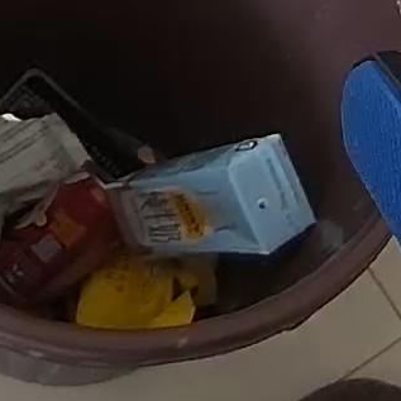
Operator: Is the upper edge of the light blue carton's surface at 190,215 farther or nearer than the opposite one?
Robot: nearer
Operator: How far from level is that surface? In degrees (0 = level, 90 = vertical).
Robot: 80 deg
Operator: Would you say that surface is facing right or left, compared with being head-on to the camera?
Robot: left
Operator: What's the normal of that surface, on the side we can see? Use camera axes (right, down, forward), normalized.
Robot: [-0.74, 0.42, -0.53]
